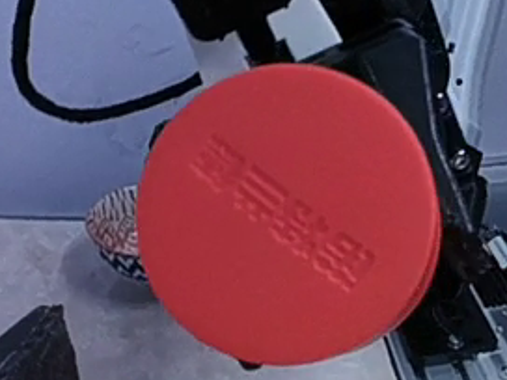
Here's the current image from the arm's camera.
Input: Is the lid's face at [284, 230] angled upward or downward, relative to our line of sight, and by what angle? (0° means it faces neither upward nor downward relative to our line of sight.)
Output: 1 degree up
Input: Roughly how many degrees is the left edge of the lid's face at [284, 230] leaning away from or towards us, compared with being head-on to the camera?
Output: 14 degrees away
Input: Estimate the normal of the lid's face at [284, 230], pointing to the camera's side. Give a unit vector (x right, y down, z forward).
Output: [-0.29, -0.08, -0.95]
